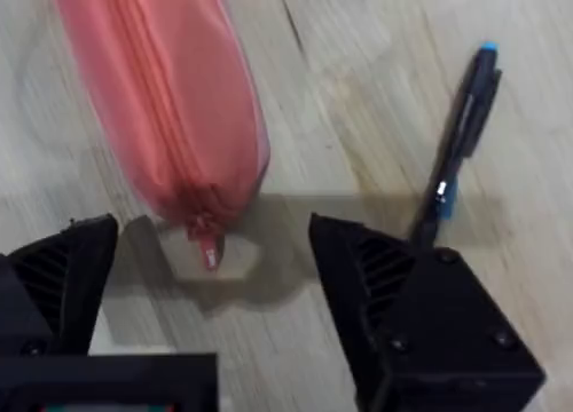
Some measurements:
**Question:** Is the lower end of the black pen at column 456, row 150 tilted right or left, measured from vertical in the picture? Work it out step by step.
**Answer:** Ends: lower column 421, row 246; upper column 495, row 43
Result: left

